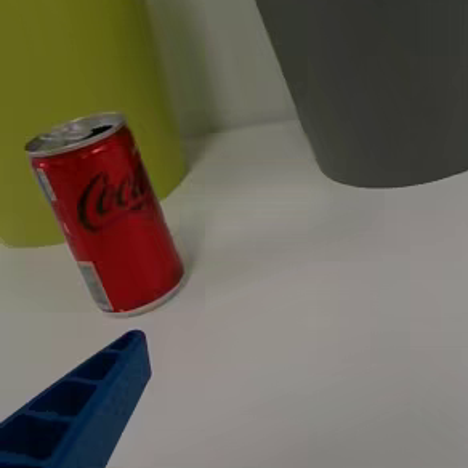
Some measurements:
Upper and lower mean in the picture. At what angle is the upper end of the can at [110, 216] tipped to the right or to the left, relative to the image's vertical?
left by 21°
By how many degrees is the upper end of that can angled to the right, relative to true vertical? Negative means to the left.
2
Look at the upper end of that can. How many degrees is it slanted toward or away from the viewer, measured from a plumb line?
away by 1°
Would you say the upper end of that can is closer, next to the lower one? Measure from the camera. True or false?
true
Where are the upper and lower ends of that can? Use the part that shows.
[73, 120] and [147, 309]
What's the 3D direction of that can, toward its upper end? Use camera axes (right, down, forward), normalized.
(-0.27, -0.86, -0.43)
